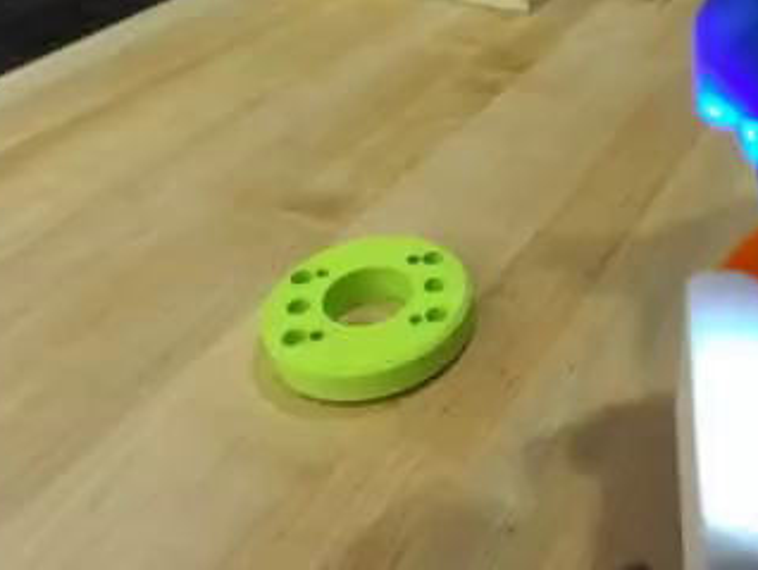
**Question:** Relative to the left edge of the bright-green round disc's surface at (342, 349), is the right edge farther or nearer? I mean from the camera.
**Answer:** nearer

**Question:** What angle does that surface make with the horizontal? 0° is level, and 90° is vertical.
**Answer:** 1°

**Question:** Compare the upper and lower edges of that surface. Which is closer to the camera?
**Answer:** lower

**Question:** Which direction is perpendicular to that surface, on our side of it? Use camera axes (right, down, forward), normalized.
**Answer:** [-0.16, -0.74, -0.65]

